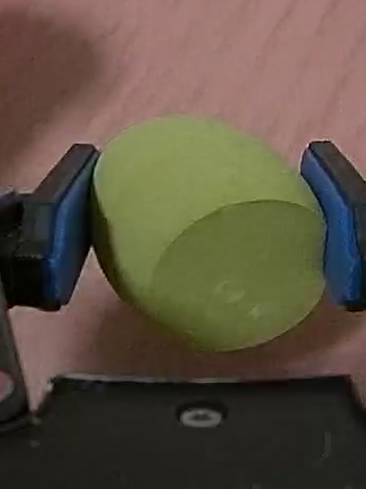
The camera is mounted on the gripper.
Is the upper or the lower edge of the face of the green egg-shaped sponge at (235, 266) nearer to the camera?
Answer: the upper edge
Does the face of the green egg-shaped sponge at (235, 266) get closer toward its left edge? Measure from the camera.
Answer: yes
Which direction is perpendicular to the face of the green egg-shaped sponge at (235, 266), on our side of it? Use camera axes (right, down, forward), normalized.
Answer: [0.27, 0.50, -0.82]
